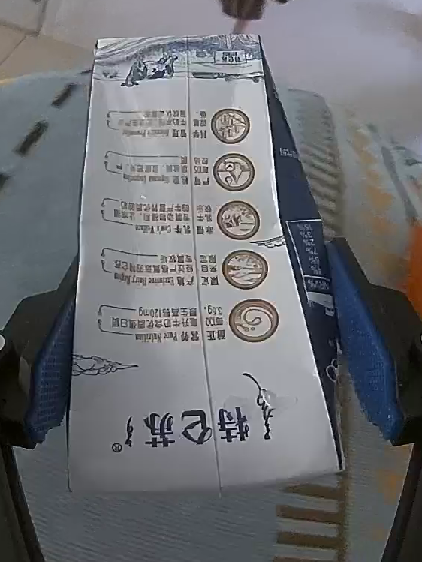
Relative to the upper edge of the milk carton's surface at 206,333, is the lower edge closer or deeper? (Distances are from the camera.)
Closer
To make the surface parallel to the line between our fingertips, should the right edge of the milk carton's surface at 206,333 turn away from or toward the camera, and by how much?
Turn it 6 degrees toward the camera
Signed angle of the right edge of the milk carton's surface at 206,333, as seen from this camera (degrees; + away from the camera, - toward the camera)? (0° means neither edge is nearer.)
6
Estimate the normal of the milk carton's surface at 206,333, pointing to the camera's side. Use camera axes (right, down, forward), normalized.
(0.11, -0.35, -0.93)
